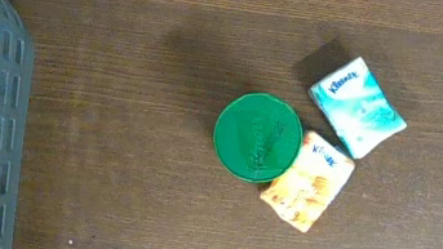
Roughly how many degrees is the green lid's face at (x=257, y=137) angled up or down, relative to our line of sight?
Up by 1°.
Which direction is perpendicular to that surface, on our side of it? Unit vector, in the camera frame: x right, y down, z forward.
[-0.05, -0.04, -1.00]
